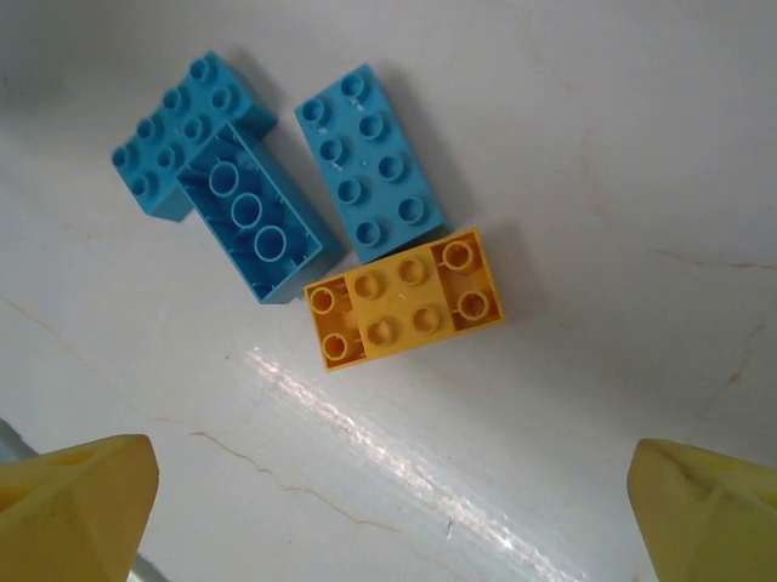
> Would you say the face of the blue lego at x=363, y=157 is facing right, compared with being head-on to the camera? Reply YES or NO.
NO
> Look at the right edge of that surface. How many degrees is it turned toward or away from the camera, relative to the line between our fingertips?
toward by 18 degrees
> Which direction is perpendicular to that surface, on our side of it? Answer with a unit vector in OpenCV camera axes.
x=-0.31, y=-0.03, z=-0.95
